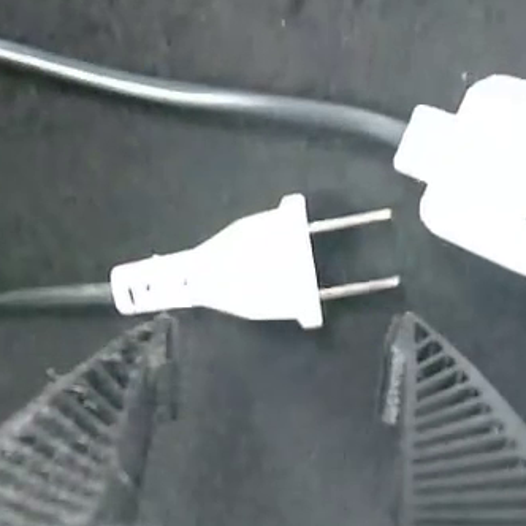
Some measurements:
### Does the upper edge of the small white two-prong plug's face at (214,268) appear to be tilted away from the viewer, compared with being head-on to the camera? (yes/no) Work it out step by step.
Normal (right, down, forward): [-0.27, 0.21, -0.94]
Result: No.

